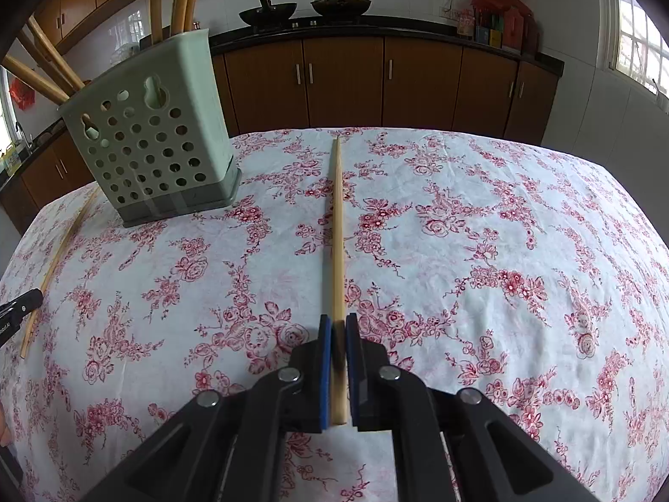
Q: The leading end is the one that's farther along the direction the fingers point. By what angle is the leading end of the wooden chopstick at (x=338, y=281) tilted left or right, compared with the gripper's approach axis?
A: 0°.
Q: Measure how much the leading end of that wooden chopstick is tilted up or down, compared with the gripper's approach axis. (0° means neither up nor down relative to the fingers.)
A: Up by 36°.
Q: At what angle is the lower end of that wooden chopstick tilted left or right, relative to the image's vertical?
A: 0°.
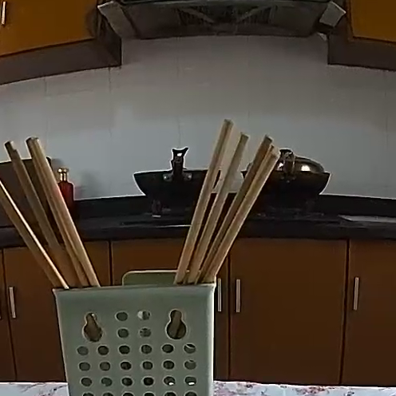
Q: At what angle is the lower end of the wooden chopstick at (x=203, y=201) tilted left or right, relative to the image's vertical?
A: Left by 17°.
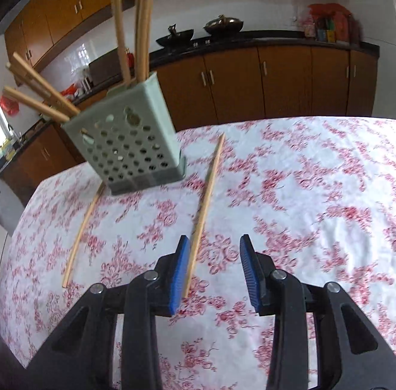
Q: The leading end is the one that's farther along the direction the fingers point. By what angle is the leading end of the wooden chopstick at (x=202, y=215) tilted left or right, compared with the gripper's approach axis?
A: Right by 12°.
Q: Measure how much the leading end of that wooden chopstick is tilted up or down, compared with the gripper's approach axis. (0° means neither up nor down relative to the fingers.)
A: Up by 36°.
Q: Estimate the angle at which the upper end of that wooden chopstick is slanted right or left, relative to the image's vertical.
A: Right by 14°.
